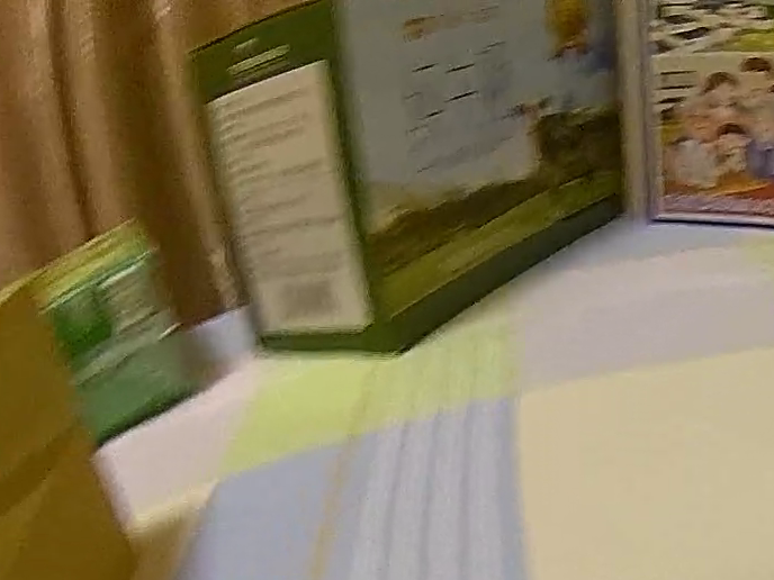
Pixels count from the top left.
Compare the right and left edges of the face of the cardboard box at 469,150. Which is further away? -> the right edge
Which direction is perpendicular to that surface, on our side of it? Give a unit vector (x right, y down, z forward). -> x=0.73, y=0.01, z=-0.68
